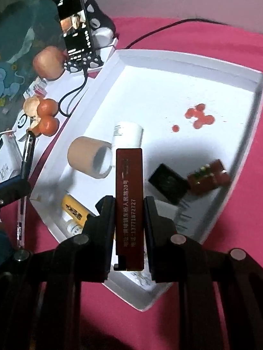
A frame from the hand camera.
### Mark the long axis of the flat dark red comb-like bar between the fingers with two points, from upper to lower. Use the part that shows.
x=129, y=148 and x=130, y=271

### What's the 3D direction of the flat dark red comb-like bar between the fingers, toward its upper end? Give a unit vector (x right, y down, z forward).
x=-0.02, y=-0.97, z=0.26

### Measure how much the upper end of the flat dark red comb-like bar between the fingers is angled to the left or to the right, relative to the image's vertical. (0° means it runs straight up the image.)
To the left by 1 degree

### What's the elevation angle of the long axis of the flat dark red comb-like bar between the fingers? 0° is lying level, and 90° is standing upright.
0 degrees

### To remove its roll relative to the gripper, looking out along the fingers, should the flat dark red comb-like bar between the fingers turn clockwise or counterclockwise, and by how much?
Turn it clockwise by 1 degree

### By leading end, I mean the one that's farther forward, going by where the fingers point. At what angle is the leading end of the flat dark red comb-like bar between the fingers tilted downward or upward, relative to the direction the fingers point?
Upward by 53 degrees

